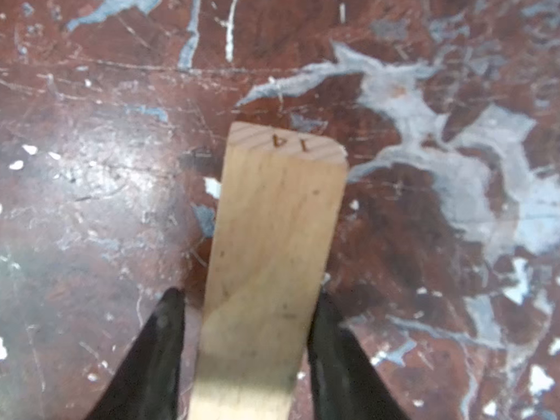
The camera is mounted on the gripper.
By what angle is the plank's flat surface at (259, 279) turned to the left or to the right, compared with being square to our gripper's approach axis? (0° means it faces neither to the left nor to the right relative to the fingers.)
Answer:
left by 6 degrees
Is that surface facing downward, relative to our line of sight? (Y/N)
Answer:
Y
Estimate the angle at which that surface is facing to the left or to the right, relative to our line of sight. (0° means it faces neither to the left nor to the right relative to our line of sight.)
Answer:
left by 3 degrees
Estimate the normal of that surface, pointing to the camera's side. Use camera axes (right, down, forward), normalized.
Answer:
(0.01, 0.50, -0.87)
